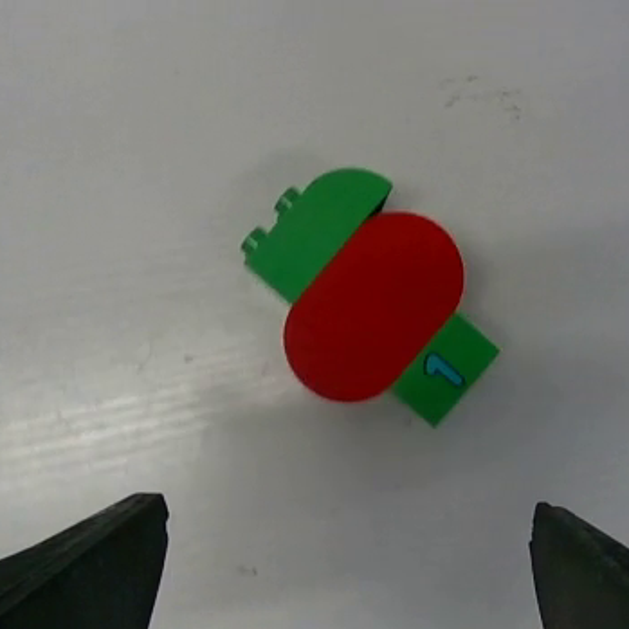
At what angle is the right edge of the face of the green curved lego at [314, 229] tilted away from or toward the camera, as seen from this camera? 3 degrees toward
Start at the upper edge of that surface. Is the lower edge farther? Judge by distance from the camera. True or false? false
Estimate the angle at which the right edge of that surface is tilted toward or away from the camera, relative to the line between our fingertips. 2 degrees away
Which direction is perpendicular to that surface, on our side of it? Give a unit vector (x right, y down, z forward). x=-0.05, y=-0.10, z=-0.99
